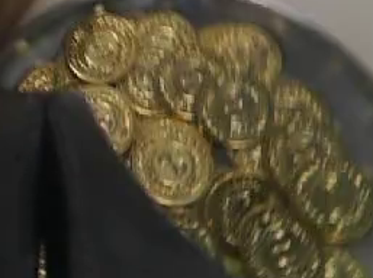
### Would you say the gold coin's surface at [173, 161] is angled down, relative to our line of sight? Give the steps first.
Normal (right, down, forward): x=0.07, y=-0.21, z=-0.98
Result: No

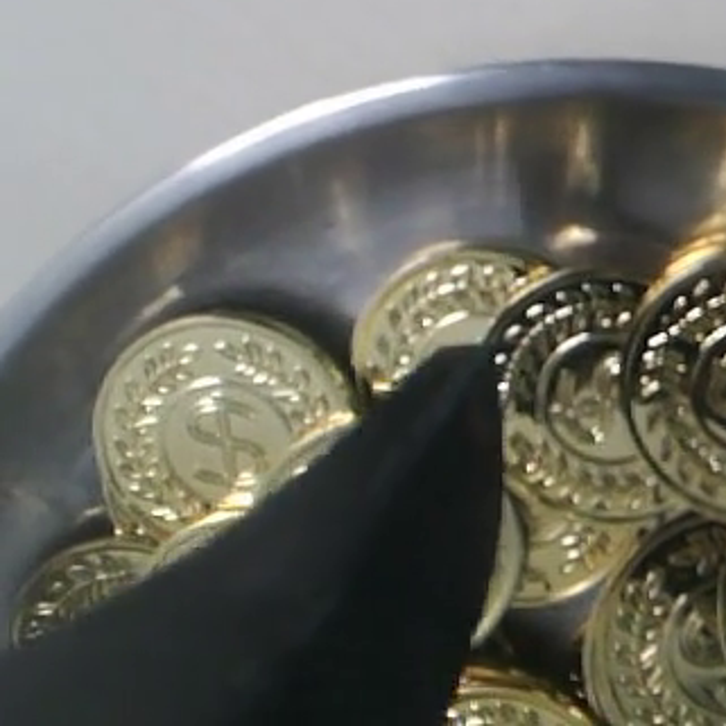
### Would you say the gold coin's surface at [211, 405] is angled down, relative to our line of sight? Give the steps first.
Normal (right, down, forward): x=-0.28, y=0.36, z=-0.89
Result: Yes

